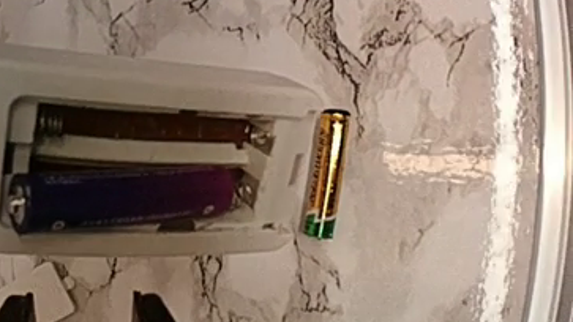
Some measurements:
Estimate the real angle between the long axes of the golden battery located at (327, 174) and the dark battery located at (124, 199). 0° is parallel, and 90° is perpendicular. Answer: 81 degrees
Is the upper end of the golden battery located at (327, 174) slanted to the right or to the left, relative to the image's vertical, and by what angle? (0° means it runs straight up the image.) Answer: 7 degrees to the right
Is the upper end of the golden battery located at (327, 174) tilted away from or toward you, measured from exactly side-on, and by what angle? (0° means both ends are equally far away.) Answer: 1 degree away from me
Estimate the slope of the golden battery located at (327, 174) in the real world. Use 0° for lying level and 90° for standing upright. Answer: 1 degree
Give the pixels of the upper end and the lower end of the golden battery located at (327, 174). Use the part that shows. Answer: (334, 110) and (318, 238)
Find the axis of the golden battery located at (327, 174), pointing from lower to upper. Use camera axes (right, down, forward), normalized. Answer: x=0.12, y=-0.99, z=0.03
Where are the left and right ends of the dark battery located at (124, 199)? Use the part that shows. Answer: (7, 203) and (242, 190)
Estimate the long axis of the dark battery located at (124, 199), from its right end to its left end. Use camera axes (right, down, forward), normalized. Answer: x=-0.75, y=0.05, z=-0.66
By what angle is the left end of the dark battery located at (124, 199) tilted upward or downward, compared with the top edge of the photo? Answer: 3 degrees downward
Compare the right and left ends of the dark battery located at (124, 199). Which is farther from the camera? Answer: The right end
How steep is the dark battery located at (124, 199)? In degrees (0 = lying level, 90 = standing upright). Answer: 49 degrees
